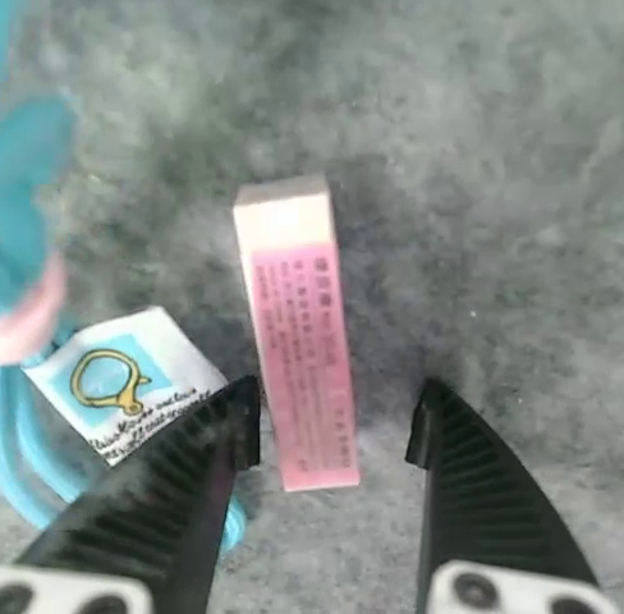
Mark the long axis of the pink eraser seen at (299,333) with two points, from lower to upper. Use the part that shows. (322,490) and (277,181)
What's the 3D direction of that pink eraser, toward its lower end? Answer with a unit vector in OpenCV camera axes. x=0.12, y=0.90, z=0.41
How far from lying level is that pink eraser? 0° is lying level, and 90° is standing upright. 1°
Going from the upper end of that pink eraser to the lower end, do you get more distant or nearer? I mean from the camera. more distant
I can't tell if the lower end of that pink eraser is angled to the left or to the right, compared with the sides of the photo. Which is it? right
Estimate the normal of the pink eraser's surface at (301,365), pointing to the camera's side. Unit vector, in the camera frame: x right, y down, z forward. x=0.02, y=0.42, z=-0.91
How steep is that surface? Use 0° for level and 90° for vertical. 2°
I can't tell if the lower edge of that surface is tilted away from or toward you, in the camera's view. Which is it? away
